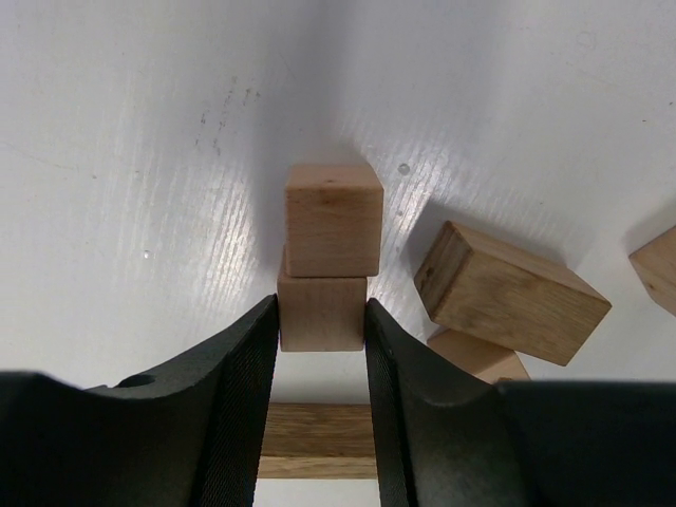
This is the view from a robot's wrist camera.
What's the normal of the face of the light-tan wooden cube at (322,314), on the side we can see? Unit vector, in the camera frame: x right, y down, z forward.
(0.03, 0.40, -0.92)
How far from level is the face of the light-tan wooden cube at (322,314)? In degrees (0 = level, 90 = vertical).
2°
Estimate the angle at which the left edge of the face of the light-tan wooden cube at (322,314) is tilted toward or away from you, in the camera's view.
0°
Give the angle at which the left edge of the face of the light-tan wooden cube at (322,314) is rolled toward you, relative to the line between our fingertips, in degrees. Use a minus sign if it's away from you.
2
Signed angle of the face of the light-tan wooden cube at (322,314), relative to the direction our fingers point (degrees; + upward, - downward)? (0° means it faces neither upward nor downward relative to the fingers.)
27
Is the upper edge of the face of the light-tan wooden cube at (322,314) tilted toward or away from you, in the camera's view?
toward
